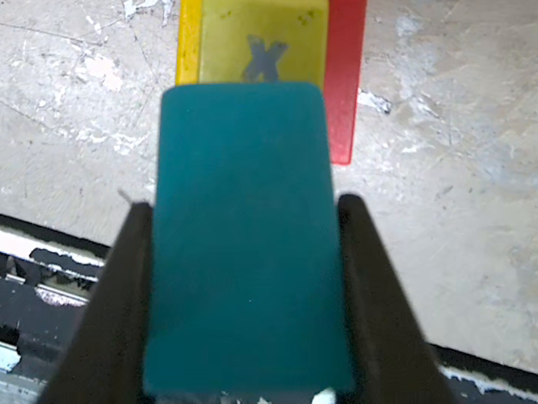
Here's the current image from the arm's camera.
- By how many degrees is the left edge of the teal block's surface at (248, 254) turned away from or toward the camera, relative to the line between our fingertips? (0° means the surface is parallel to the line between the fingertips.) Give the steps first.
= Normal (right, down, forward): x=0.08, y=-0.17, z=-0.98
Line between the fingertips: x=1.00, y=-0.02, z=0.07
Result: toward the camera by 1 degree
